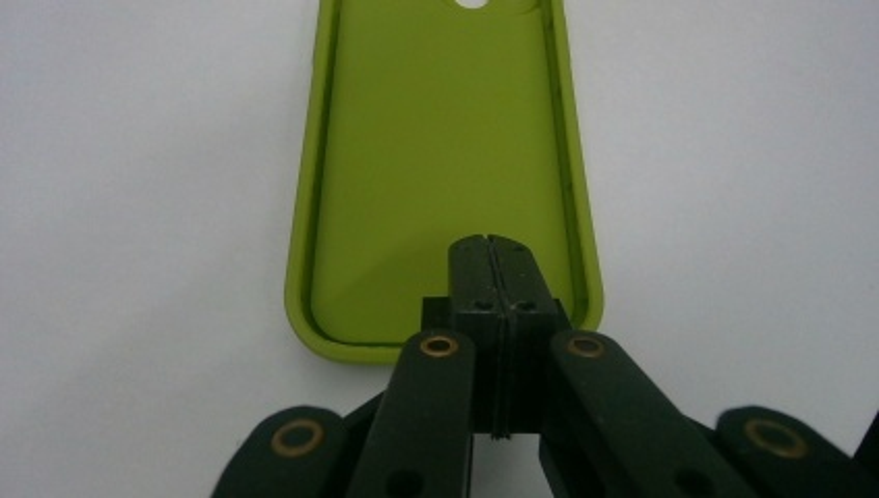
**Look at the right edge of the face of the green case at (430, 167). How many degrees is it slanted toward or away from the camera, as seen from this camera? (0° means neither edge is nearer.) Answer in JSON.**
{"direction": "away", "degrees": 3}

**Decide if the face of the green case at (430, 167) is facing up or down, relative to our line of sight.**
Up

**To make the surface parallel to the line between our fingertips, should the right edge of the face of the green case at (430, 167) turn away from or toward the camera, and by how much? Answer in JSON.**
{"turn": "toward", "degrees": 3}

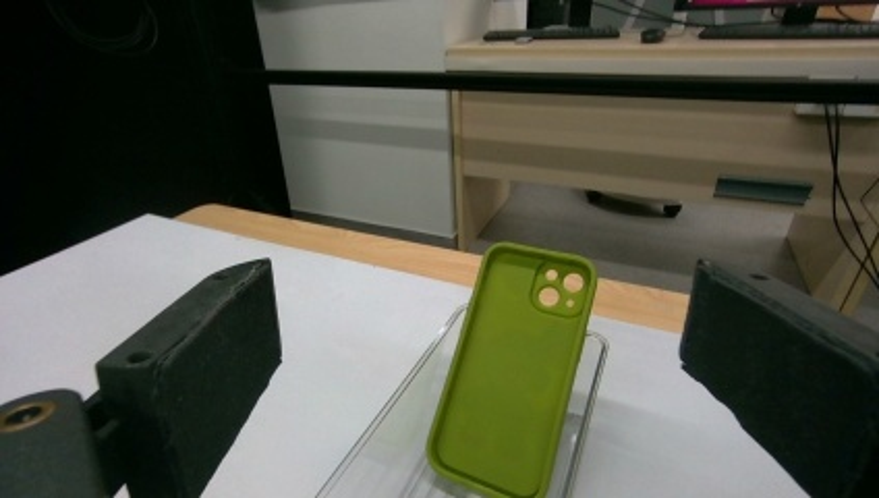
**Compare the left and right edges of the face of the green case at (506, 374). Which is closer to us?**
The right edge

